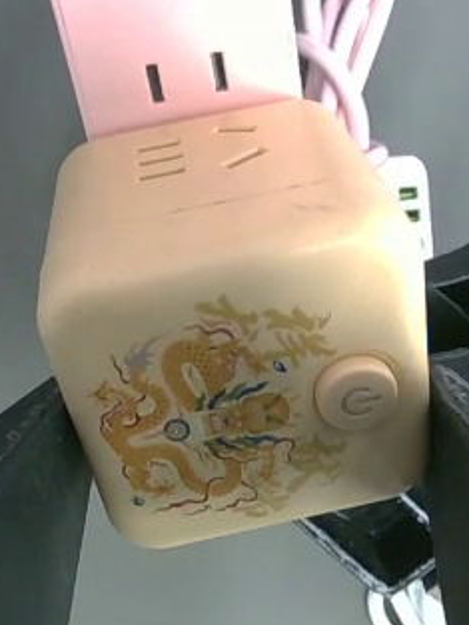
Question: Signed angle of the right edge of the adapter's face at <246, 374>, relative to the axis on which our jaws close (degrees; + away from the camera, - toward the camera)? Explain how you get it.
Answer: Normal (right, down, forward): [0.12, 0.47, -0.87]
Line between the fingertips: [1.00, 0.00, -0.04]
Result: 9

